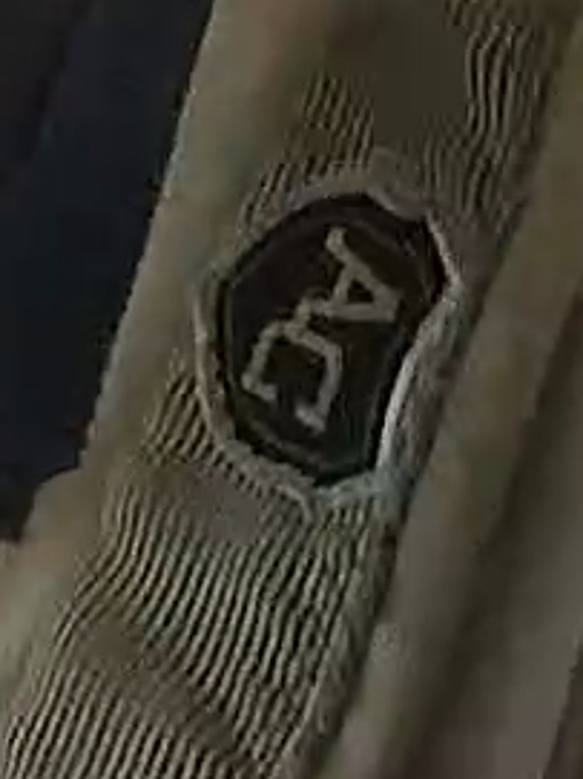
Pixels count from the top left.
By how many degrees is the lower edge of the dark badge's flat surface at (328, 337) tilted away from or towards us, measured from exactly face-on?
Towards by 4 degrees.
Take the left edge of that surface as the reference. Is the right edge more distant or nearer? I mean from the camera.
Nearer.
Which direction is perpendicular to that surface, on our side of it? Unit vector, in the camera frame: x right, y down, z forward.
(-0.45, -0.04, -0.89)
